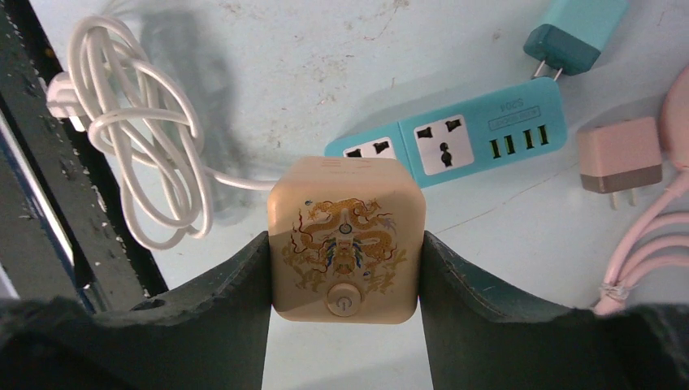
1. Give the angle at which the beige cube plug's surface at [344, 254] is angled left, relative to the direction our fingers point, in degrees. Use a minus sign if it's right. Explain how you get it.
Normal (right, down, forward): x=-0.02, y=0.25, z=-0.97
Fingers: x=0.00, y=-0.77, z=0.64
Result: 0
